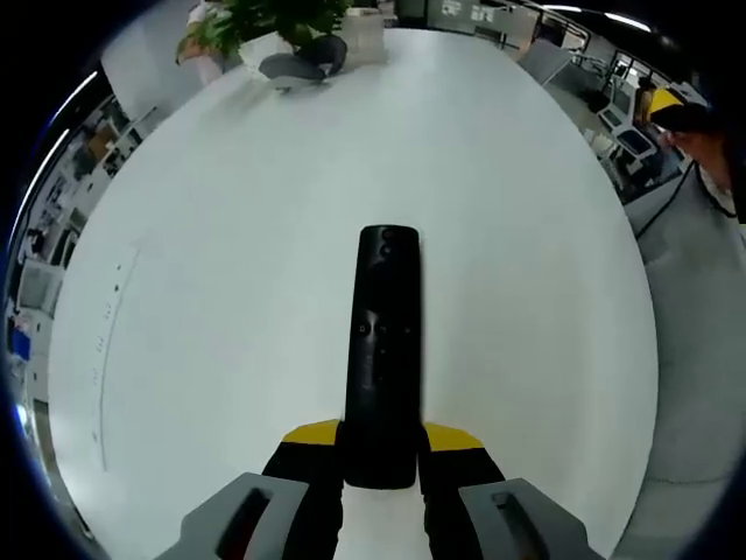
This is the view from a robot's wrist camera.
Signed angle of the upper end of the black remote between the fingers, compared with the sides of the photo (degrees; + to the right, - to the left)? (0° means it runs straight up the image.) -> 3
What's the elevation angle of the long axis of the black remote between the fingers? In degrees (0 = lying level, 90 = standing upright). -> 0 degrees
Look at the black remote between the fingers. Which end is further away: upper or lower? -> Upper
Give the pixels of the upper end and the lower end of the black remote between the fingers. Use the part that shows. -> (392, 225) and (379, 488)
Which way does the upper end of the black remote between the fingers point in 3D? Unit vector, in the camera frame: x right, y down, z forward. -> x=0.07, y=-0.91, z=0.41
